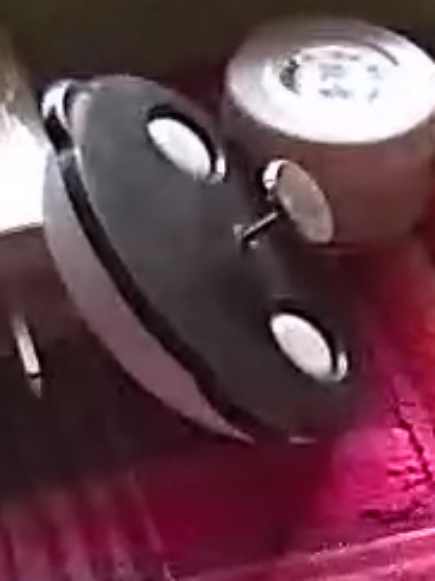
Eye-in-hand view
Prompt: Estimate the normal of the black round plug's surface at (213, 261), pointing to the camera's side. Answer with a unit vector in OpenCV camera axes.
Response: (0.70, -0.53, -0.48)

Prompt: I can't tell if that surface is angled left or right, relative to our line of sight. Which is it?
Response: Right.

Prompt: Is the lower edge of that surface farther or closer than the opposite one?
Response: Closer.

